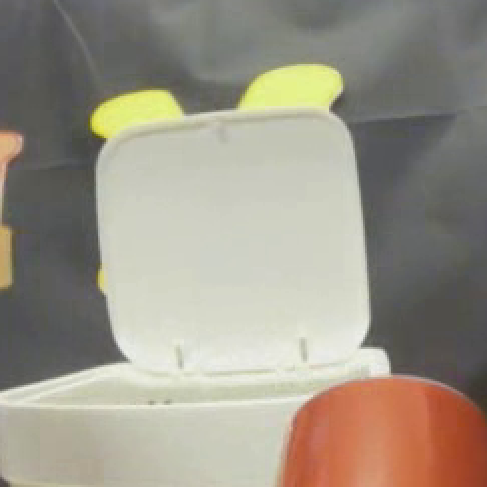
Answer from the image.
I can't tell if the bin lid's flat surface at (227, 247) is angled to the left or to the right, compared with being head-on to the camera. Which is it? to the left
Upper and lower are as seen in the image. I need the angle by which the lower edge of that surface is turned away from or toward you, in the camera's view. 0°
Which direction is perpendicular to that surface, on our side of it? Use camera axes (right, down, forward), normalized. (-0.19, 0.00, -0.98)
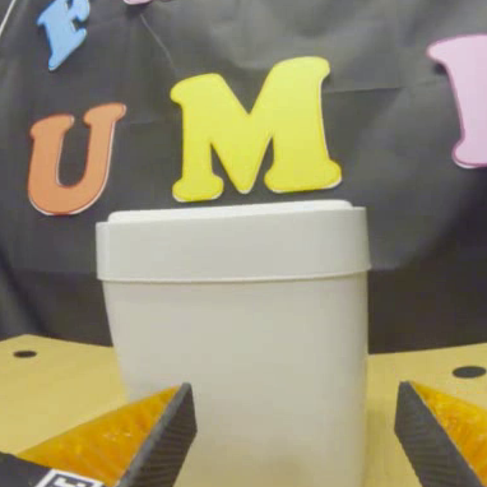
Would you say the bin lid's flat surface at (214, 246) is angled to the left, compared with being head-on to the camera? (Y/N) Y
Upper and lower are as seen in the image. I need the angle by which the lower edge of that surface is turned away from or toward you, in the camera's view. away from me by 5°
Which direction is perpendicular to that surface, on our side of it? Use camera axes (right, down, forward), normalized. (-0.23, 0.08, -0.97)
